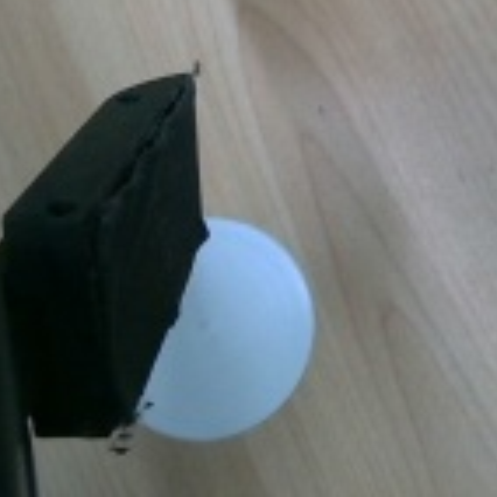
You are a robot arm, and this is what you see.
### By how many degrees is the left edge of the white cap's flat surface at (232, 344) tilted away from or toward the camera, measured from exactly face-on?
away from the camera by 3 deg

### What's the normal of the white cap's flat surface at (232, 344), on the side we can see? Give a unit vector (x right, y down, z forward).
x=-0.03, y=0.06, z=-1.00

